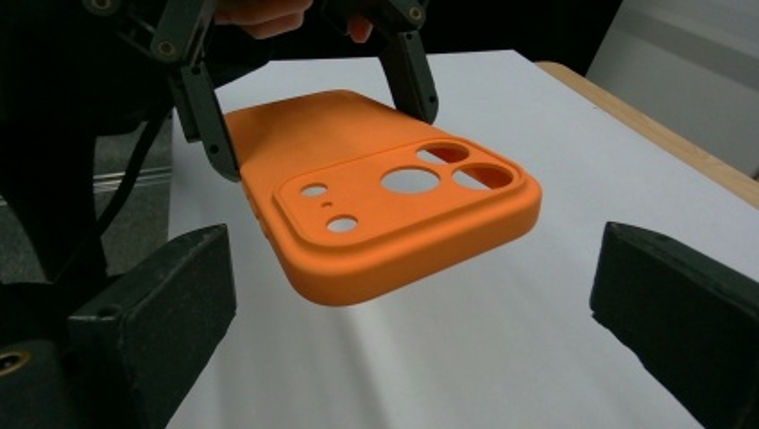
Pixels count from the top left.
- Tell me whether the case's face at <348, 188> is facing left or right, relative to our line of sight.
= Left.
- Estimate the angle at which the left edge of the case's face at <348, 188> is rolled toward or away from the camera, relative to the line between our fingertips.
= 5 degrees away.
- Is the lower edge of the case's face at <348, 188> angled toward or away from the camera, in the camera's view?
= Toward.
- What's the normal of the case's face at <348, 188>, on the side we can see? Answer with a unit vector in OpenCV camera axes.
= x=-0.08, y=-0.84, z=-0.53
